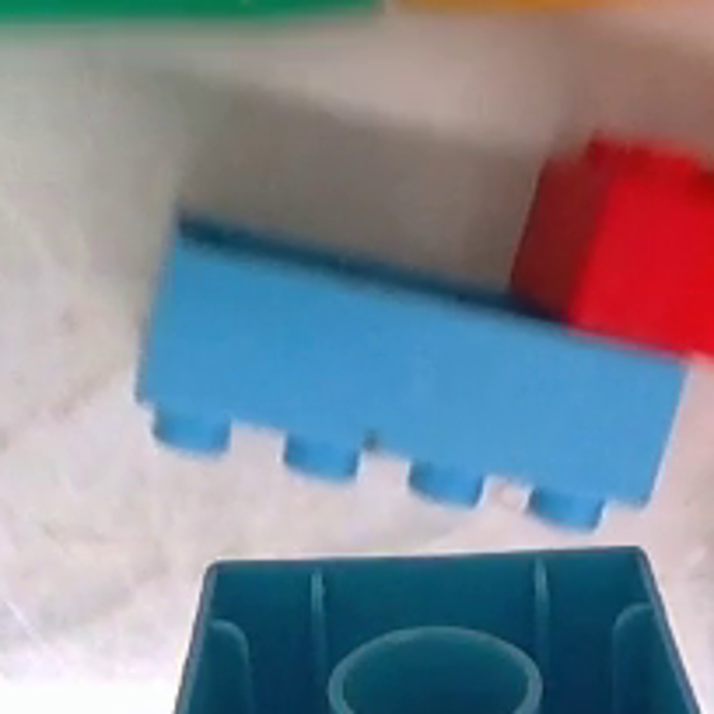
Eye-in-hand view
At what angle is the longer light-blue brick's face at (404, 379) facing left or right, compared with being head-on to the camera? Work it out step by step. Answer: Normal (right, down, forward): [0.12, 0.21, -0.97]
Result: right by 9 degrees
